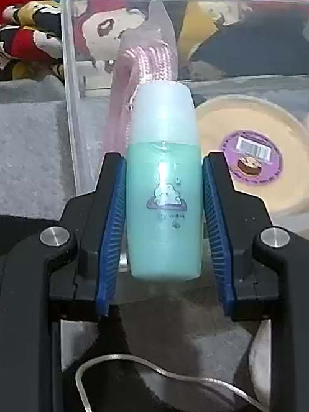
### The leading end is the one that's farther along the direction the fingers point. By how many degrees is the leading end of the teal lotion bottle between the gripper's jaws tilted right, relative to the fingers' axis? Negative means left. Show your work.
Ends: upper (162,80); lower (164,281)
Axis, lower to upper (right, down, forward): x=0.00, y=-0.95, z=0.31
Fingers: x=0.02, y=-0.59, z=0.81
Result: -1

